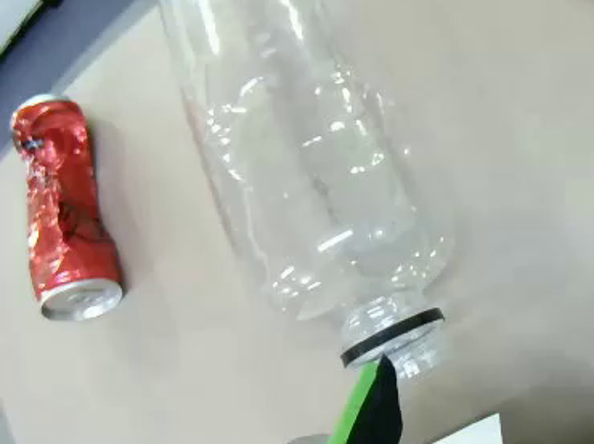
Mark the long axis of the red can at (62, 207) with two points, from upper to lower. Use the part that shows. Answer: (53, 93) and (82, 320)
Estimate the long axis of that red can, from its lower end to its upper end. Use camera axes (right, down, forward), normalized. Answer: [-0.31, -0.87, 0.38]
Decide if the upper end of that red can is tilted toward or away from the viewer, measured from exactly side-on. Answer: Away.
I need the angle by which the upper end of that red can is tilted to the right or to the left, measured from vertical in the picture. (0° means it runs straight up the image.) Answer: 7 deg left.
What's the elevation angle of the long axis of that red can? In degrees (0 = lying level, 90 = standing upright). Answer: 4 deg.
